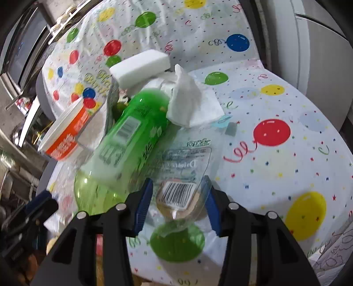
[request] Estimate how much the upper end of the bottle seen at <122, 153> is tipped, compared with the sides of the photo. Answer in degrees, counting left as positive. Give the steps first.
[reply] Ends: upper <164, 93>; lower <88, 216>
Result: -32
